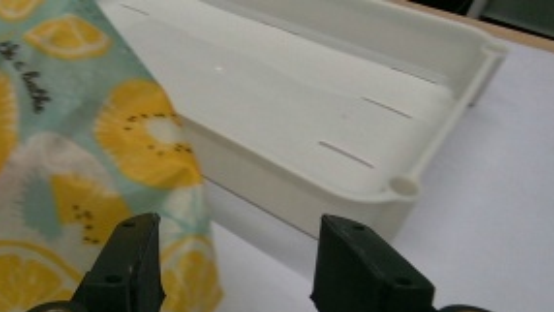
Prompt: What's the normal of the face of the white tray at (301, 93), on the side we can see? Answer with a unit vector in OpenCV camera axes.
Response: x=0.14, y=-0.76, z=-0.64

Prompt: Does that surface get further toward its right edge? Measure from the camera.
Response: Yes.

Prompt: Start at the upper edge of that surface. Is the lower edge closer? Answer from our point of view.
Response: Yes.

